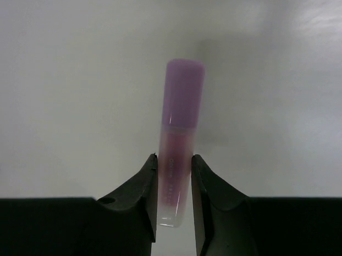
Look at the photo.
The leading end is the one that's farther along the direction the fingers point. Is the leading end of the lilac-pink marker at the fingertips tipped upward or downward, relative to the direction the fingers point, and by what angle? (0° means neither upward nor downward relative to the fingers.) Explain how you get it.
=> Ends: upper x=183, y=59; lower x=171, y=226
Axis, lower to upper (right, down, forward): x=0.06, y=-0.96, z=-0.29
Fingers: x=0.02, y=-0.76, z=0.65
Result: up by 57 degrees
